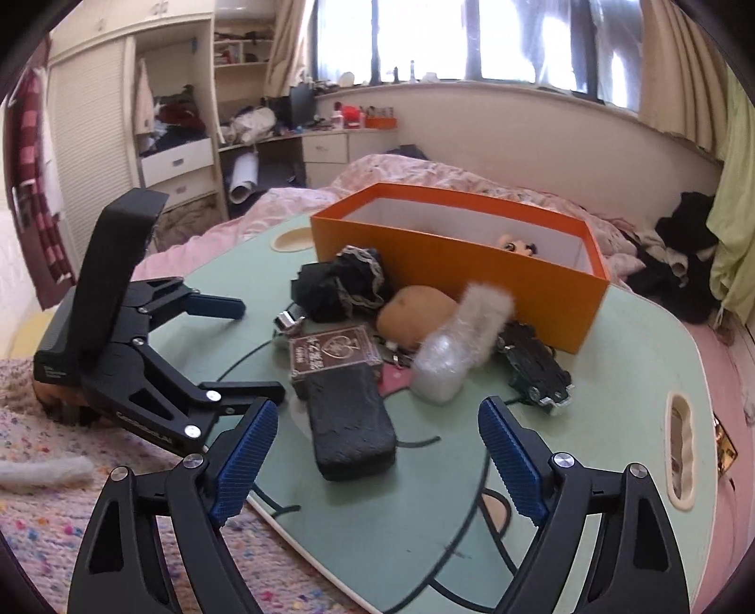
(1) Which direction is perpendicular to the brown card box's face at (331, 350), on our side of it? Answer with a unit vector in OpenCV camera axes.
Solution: (-0.03, -0.81, -0.59)
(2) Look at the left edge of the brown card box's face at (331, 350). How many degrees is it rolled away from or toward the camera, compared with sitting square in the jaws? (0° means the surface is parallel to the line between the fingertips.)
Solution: 2 degrees away
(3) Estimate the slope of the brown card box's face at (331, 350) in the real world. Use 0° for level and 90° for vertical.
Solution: 2 degrees
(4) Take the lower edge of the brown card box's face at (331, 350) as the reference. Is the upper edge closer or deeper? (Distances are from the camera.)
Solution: deeper
